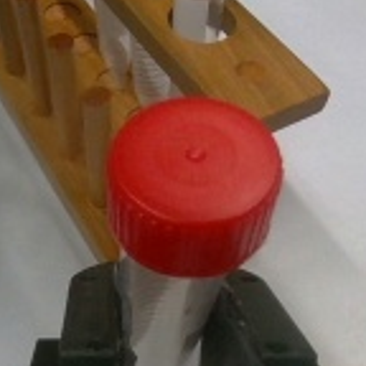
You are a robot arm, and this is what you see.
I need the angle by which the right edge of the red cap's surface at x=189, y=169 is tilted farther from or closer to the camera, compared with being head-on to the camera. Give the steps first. Normal (right, down, forward): x=0.07, y=-0.64, z=-0.76
Result: Farther from the camera by 6°.
